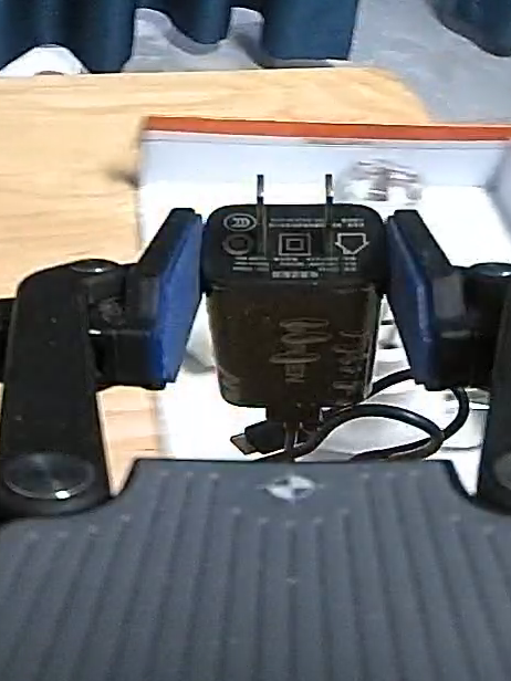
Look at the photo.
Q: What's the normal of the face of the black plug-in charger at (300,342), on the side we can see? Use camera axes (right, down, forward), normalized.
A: x=-0.06, y=0.72, z=-0.70
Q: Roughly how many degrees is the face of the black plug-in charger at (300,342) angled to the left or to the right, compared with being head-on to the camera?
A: 1° left
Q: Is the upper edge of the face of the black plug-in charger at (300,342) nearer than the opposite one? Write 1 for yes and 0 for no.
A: 1
